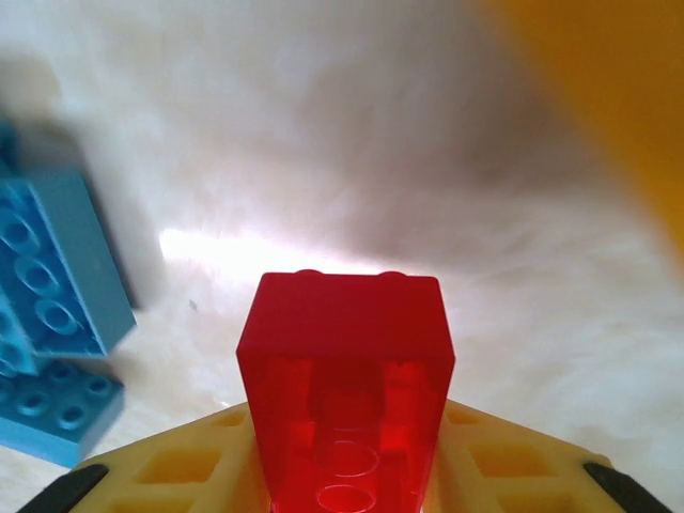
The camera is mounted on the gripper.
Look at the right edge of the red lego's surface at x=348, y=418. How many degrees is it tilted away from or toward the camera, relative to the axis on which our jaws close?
Toward the camera by 4°

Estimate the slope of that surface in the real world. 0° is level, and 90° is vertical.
6°

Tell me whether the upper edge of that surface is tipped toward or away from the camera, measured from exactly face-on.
Toward the camera

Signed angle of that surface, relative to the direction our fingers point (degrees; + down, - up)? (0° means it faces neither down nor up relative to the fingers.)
6

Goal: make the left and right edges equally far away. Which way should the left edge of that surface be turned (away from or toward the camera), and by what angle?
Turn it toward the camera by 6°

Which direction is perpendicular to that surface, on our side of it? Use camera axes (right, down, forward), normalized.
[-0.07, 0.52, -0.85]

